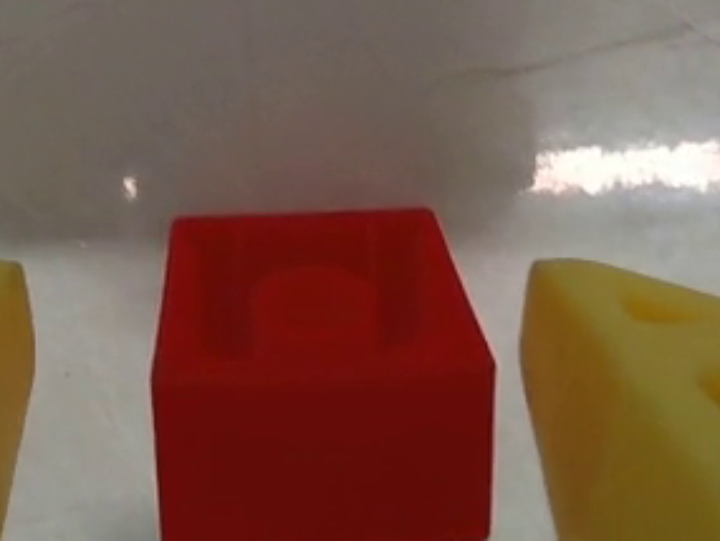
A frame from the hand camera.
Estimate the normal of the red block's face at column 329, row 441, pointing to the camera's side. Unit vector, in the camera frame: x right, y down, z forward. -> [0.08, 0.42, -0.90]
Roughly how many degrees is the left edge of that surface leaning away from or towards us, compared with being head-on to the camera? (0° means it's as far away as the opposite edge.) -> towards by 3°
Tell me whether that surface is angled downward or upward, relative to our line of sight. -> down
